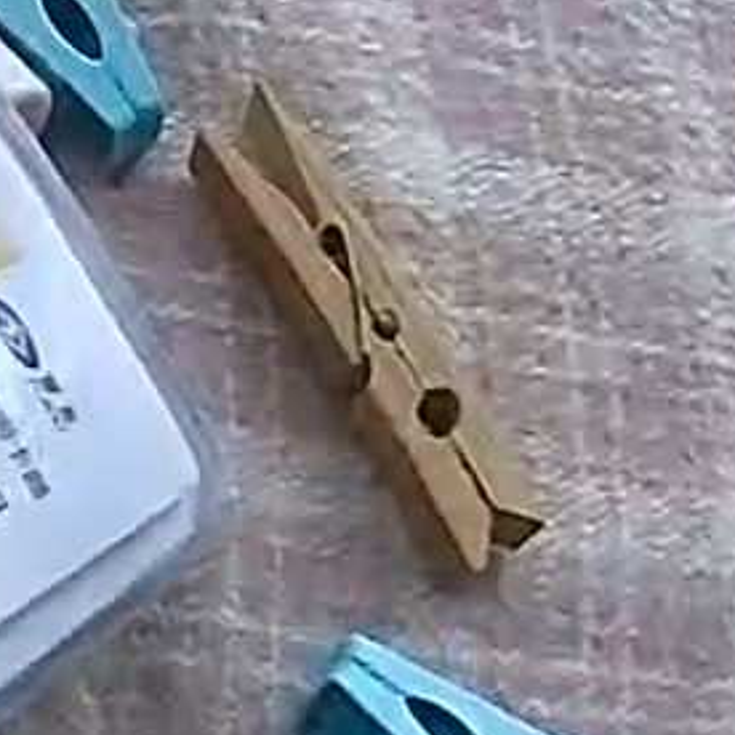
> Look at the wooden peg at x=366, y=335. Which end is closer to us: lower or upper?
Lower.
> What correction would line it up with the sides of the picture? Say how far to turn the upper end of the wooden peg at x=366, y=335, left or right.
Turn it 31 degrees right.
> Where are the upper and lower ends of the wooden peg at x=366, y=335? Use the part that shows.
x=221, y=111 and x=493, y=571
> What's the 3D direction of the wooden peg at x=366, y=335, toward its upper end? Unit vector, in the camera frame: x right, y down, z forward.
(-0.53, -0.83, 0.17)
